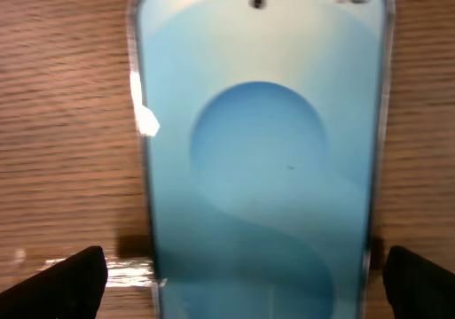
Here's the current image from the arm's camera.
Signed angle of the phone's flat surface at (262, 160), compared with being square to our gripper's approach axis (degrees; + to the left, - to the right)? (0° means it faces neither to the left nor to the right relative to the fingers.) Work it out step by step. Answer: Normal (right, down, forward): (-0.10, 0.23, -0.97)
Fingers: (0.07, -0.44, 0.90)
Result: 2
